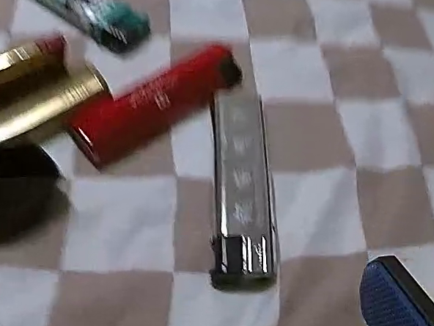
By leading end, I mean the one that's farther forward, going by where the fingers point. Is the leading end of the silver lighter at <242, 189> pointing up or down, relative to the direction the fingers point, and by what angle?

Up by 39 deg

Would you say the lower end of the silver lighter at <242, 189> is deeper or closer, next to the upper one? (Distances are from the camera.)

Closer

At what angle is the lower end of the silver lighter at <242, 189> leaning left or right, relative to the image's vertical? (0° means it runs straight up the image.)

Right by 3 deg

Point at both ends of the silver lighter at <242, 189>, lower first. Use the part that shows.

<247, 288> and <235, 90>

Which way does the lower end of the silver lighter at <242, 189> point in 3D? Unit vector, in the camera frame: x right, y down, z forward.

x=0.03, y=0.85, z=-0.52

